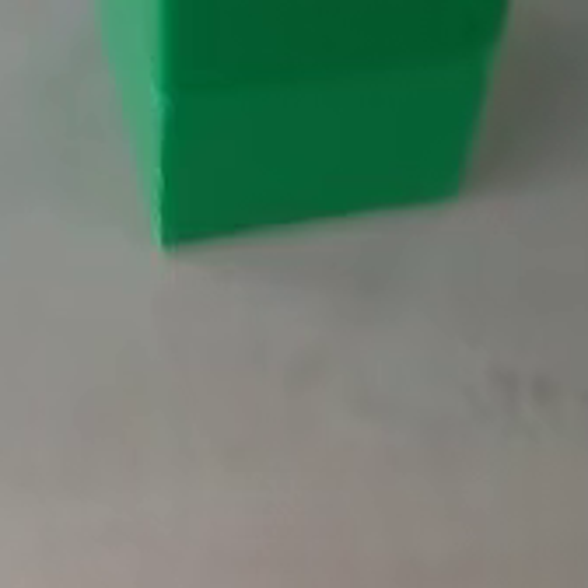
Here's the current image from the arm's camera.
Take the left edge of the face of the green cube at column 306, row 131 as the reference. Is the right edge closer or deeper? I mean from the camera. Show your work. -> Normal (right, down, forward): [0.23, 0.71, -0.67]
Result: deeper
